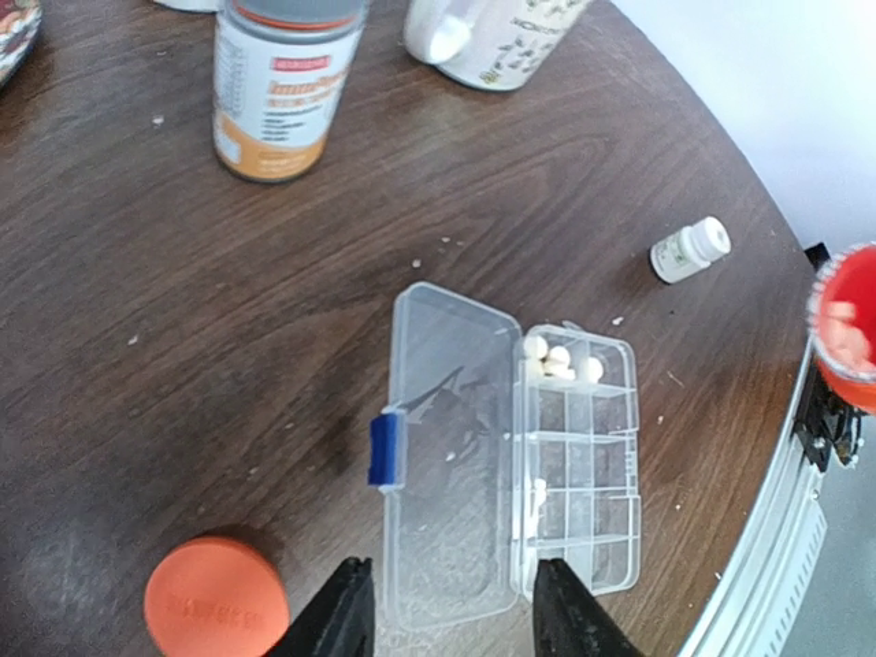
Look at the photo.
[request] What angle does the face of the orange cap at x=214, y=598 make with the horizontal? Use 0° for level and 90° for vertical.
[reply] 3 degrees
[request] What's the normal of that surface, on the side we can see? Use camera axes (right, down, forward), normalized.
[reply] [0.34, -0.35, -0.87]
